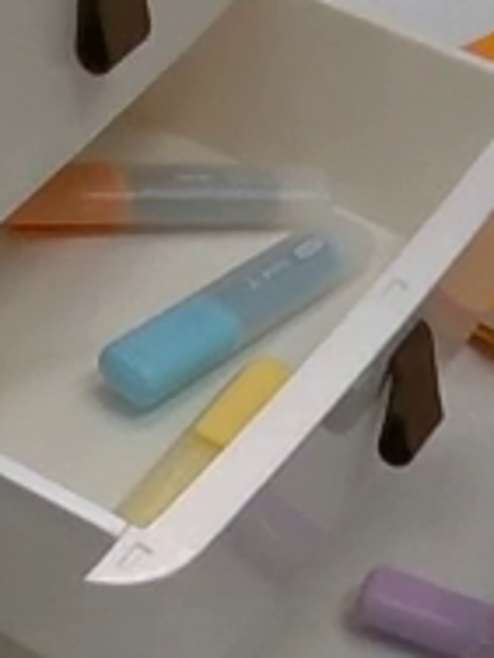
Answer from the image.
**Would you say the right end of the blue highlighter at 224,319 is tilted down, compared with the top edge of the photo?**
No.

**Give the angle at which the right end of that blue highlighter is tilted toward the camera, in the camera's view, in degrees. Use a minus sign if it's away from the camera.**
-41

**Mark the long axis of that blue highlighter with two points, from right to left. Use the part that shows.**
342,244 and 111,390

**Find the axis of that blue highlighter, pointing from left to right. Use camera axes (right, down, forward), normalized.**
(0.64, -0.39, 0.66)

